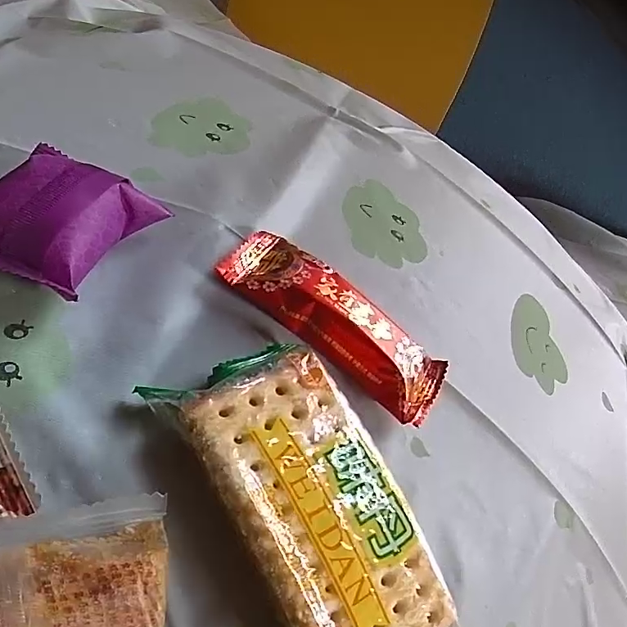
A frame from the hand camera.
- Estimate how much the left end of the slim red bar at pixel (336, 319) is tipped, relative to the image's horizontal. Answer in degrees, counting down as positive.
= -39
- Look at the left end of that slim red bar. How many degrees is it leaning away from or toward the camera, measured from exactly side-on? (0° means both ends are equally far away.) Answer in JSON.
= {"direction": "away", "degrees": 2}
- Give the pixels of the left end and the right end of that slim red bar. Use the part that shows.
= (228, 243) and (433, 408)
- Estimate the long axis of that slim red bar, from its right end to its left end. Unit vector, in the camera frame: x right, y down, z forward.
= x=-0.80, y=-0.59, z=0.07
